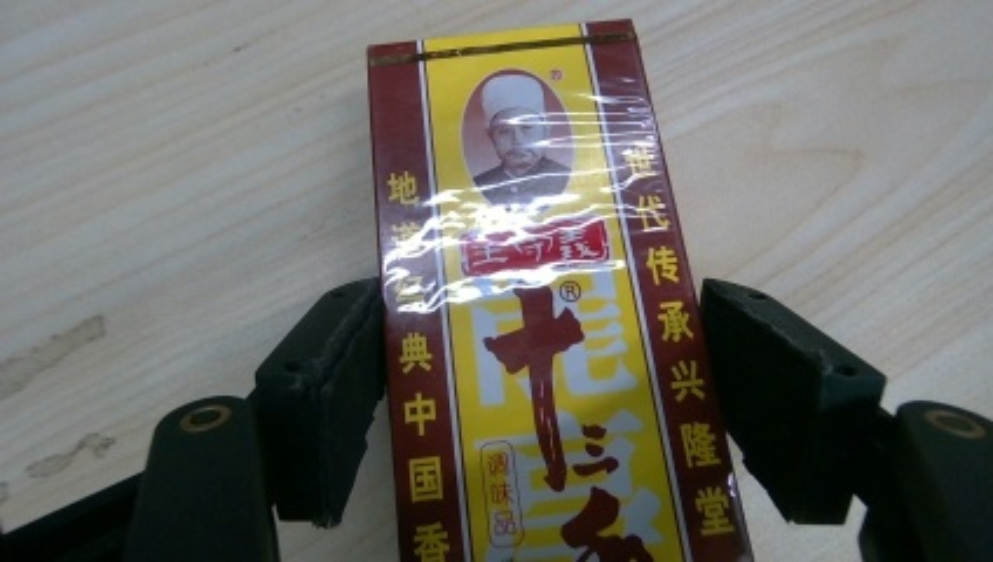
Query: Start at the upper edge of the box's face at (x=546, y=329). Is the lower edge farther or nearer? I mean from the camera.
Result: nearer
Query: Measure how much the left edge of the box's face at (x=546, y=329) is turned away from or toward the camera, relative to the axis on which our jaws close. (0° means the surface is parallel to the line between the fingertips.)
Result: 0°
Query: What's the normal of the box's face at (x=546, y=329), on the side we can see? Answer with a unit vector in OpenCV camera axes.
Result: (0.00, -0.25, -0.97)
